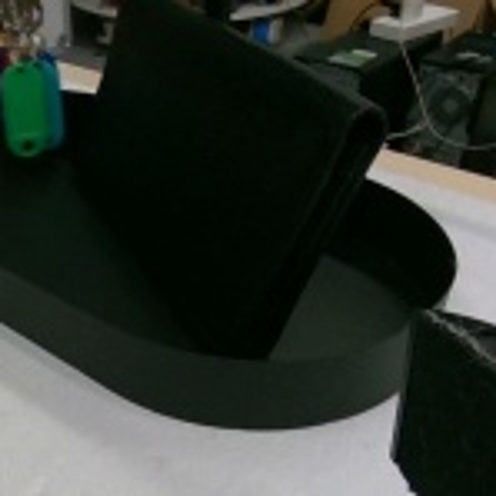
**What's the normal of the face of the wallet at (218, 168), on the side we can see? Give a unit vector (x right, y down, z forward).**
[-0.78, -0.14, -0.60]

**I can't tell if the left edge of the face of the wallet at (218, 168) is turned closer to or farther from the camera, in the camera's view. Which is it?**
farther

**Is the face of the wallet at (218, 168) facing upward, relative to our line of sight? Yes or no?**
yes

